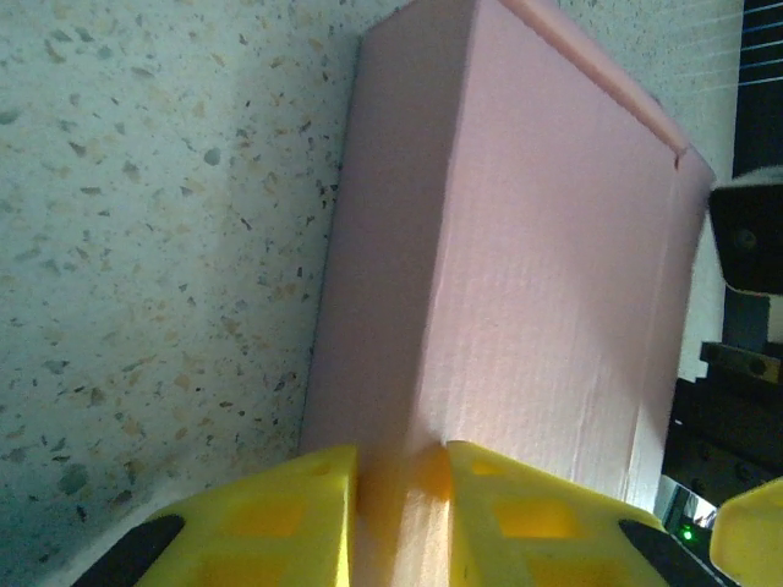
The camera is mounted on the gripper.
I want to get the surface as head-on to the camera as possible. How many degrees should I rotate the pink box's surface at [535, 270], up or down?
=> Turn it 5 deg up
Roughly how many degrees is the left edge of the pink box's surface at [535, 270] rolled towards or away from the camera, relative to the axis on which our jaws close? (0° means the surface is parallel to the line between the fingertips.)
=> 41 deg towards
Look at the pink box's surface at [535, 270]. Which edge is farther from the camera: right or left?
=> Right
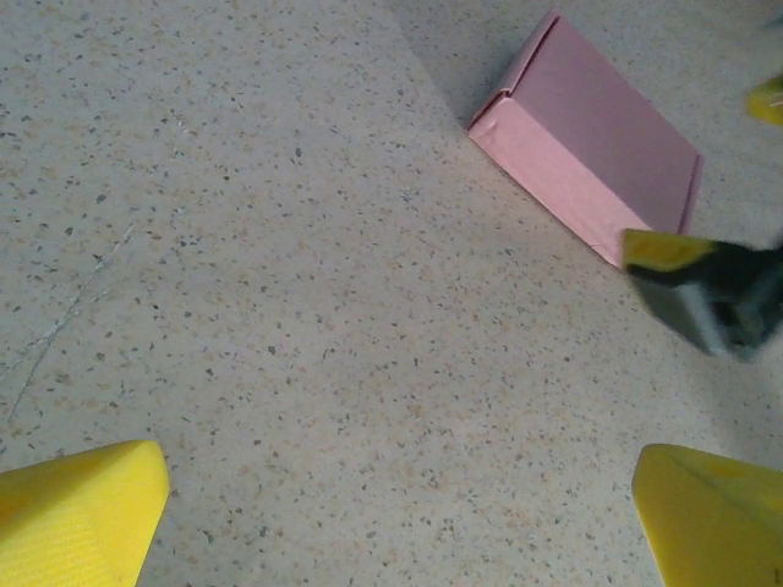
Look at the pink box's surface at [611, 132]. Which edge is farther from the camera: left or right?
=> Right
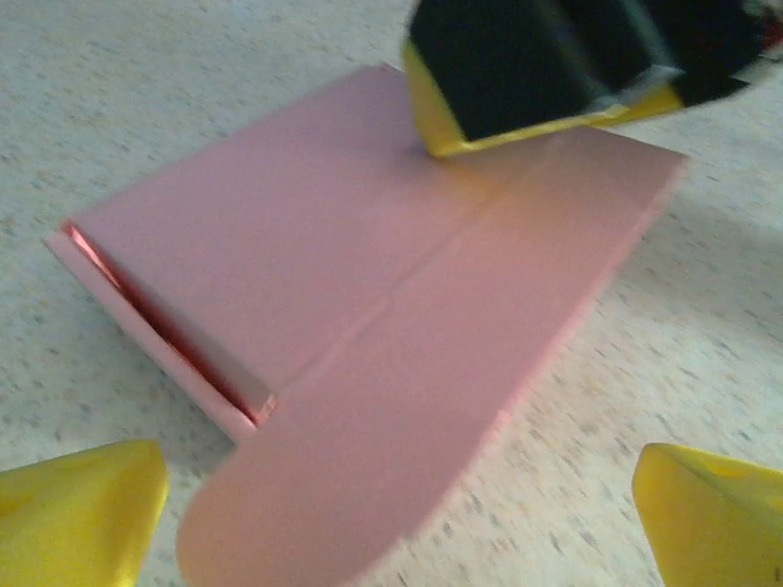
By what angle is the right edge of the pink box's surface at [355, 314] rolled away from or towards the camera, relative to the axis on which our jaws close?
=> 0 deg
